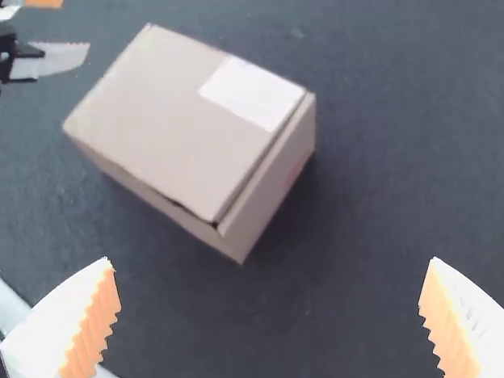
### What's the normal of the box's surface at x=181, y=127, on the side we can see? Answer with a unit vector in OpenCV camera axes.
(-0.14, -0.35, -0.93)

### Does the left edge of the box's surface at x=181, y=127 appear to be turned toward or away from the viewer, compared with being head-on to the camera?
Away.

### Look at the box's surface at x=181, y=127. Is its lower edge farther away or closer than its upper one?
Closer.

